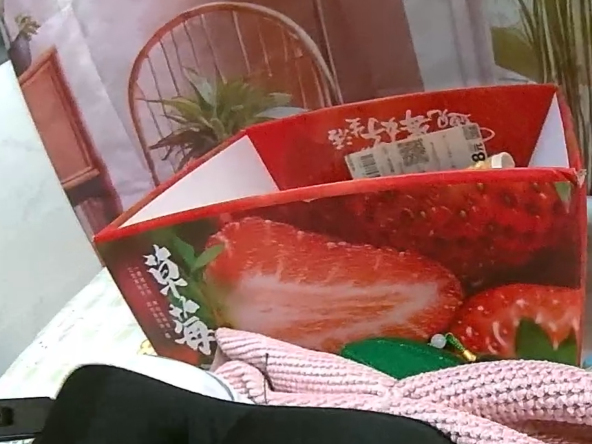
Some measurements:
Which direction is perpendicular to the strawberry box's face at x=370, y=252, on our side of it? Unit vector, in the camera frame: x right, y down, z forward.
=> x=-0.42, y=0.45, z=-0.79
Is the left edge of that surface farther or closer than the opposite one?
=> Farther
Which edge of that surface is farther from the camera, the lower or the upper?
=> The lower edge
